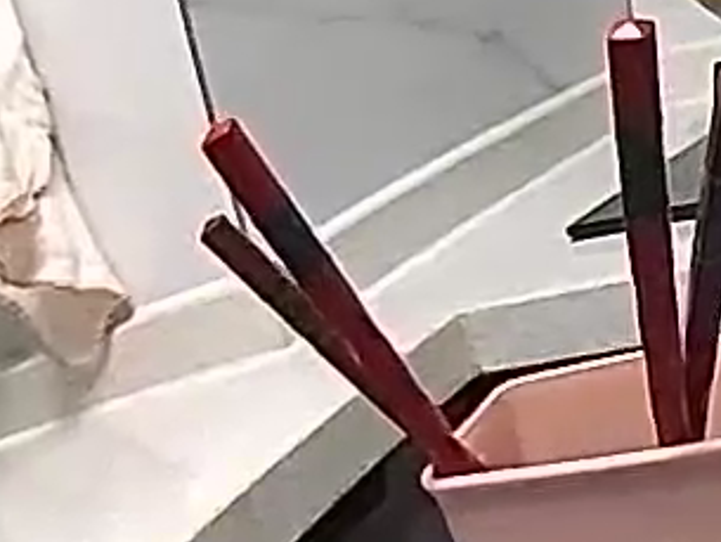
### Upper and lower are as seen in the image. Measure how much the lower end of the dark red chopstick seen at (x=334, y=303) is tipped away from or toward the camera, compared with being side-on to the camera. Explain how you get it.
Ends: lower (x=463, y=482); upper (x=211, y=123)
Axis, upper to lower (right, down, forward): [0.53, 0.74, 0.42]
Result: away by 26 degrees

